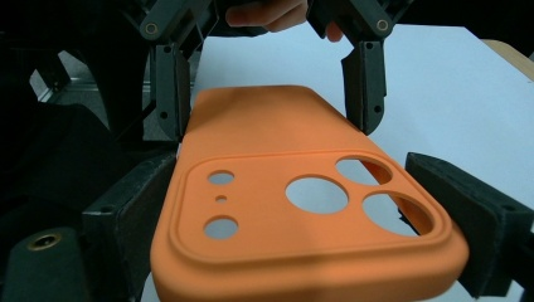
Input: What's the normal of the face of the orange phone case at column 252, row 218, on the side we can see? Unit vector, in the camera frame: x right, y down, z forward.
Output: x=0.02, y=-0.85, z=-0.52
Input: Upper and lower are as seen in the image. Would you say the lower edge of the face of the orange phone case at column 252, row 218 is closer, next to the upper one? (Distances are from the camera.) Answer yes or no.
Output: yes
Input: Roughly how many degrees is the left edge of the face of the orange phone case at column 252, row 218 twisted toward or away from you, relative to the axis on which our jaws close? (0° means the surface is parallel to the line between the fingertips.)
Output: toward by 1 degree
